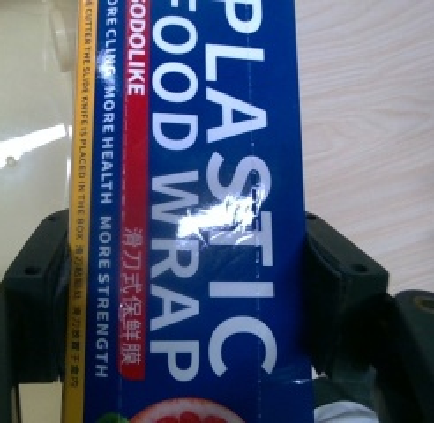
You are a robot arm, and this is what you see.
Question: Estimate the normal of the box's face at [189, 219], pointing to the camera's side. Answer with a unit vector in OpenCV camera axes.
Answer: [0.27, -0.17, -0.95]

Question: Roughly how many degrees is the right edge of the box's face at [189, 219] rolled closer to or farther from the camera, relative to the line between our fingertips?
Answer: Farther from the camera by 5°.

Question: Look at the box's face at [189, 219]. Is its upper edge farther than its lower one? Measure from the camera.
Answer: Yes.

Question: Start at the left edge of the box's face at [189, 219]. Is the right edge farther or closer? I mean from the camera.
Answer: Farther.

